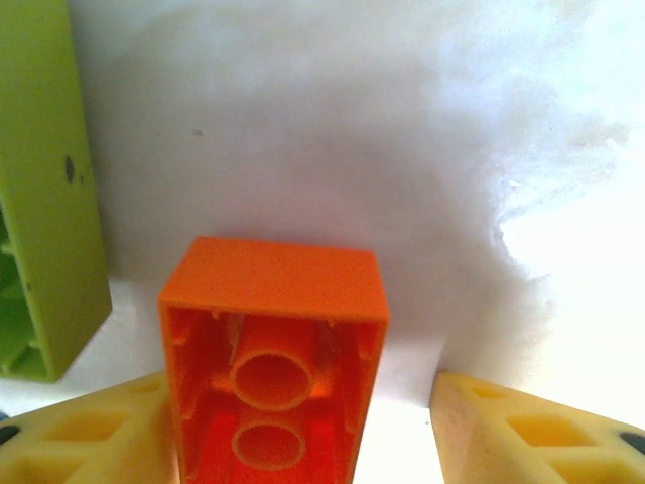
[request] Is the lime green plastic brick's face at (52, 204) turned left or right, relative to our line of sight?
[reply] right
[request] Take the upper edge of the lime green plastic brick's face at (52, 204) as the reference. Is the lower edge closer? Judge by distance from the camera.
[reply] no
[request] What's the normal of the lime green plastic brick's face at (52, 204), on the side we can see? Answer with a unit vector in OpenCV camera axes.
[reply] (0.99, 0.14, 0.04)
